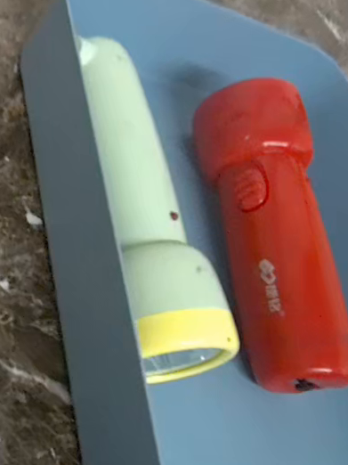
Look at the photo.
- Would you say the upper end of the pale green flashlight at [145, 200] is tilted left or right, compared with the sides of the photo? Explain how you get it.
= Ends: upper [96, 32]; lower [196, 374]
Result: Left
